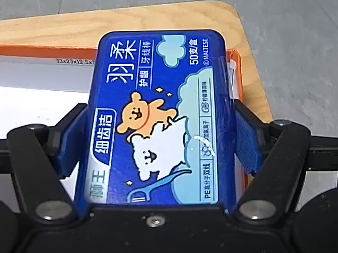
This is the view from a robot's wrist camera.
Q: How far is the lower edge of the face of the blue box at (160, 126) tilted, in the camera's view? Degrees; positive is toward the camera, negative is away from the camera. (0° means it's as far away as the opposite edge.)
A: 26
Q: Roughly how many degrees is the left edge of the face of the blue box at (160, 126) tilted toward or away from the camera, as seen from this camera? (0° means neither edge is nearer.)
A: 4 degrees away
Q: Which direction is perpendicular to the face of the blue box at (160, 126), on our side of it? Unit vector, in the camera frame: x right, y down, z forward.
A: (-0.05, -0.43, -0.90)
